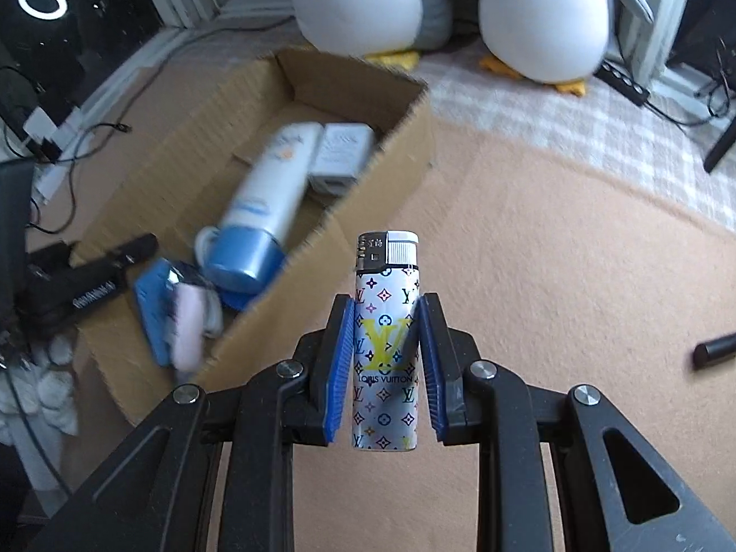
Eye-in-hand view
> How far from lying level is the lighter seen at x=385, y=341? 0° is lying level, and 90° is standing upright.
14 degrees
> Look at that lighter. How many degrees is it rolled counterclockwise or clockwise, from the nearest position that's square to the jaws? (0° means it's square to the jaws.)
3 degrees clockwise
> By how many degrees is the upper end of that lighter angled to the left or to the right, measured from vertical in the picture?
3 degrees to the right
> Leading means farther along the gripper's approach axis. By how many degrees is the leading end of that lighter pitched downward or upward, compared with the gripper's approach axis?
59 degrees upward
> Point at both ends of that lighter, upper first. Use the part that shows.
x=389, y=230 and x=379, y=451
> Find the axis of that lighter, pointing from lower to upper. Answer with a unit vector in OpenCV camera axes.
x=0.06, y=-0.99, z=0.11
